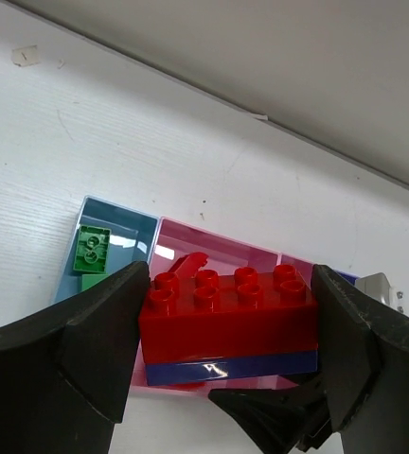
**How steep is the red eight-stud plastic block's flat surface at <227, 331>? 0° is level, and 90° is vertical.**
37°

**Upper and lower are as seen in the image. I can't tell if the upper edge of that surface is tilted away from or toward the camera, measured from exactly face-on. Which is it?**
toward

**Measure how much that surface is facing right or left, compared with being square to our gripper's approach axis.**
7° right

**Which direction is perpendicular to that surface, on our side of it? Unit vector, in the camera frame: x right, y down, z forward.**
x=-0.01, y=0.30, z=-0.95

